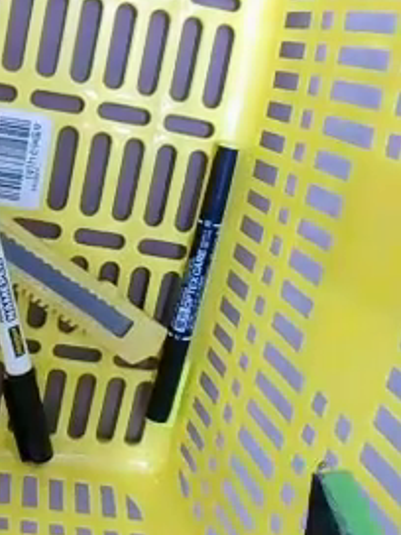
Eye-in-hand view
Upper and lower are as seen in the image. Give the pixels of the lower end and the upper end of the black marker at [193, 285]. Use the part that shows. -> [155, 421] and [228, 147]
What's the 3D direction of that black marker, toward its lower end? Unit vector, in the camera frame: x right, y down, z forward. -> x=-0.25, y=0.94, z=0.25
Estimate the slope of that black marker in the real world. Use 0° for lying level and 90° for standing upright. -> 0°
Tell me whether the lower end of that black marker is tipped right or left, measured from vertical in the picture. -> left
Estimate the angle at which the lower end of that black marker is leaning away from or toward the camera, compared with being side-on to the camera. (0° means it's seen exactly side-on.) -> 17° away from the camera
